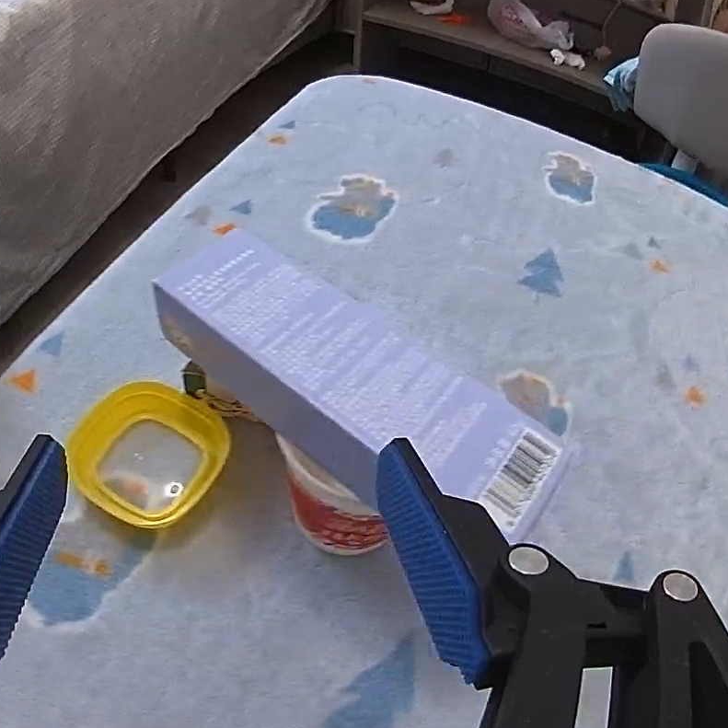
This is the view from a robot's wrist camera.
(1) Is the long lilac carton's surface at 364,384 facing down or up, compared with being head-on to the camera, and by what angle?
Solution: 35 degrees up
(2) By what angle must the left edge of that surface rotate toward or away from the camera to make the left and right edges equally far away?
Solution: turn it 9 degrees away from the camera
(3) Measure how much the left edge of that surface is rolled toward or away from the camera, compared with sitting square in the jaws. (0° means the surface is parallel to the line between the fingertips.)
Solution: 4 degrees away
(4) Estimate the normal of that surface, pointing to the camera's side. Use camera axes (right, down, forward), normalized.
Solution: x=0.13, y=-0.60, z=-0.79
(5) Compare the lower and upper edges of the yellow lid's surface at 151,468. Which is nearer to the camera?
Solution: lower
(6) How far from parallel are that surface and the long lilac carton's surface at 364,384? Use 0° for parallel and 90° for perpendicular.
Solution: 2 degrees
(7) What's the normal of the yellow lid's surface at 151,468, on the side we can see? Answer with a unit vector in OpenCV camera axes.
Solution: x=0.16, y=-0.60, z=-0.79
